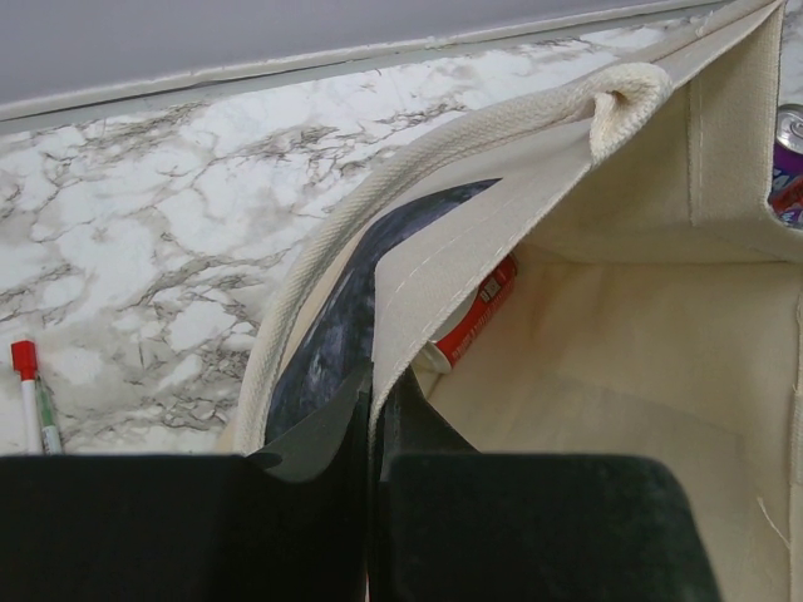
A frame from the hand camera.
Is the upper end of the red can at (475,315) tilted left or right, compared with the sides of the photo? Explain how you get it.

Ends: upper (520,261); lower (431,367)
Result: Right

